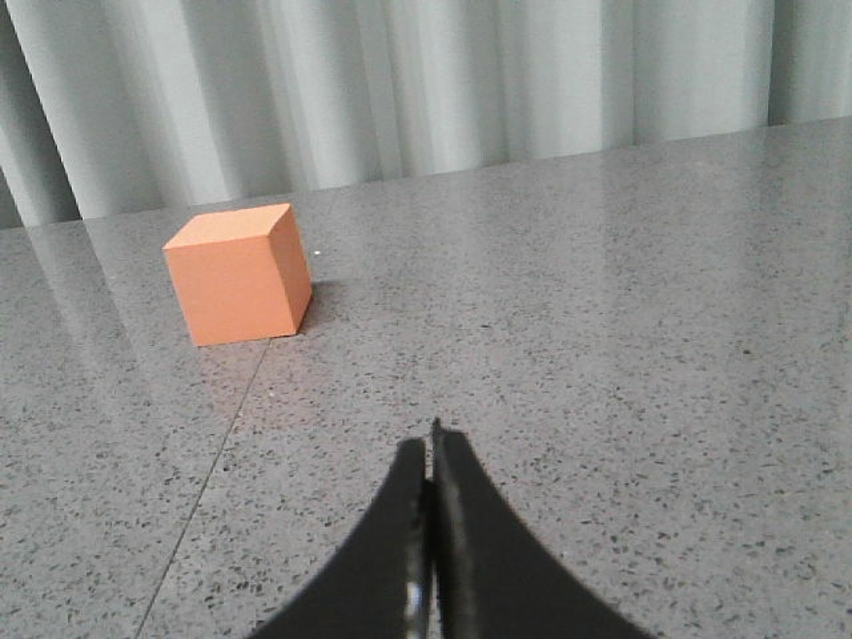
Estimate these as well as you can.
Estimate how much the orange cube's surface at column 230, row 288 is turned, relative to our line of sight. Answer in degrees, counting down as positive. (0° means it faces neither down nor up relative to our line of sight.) 23
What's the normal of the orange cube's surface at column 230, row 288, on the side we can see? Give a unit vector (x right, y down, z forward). [0.03, 0.43, -0.90]
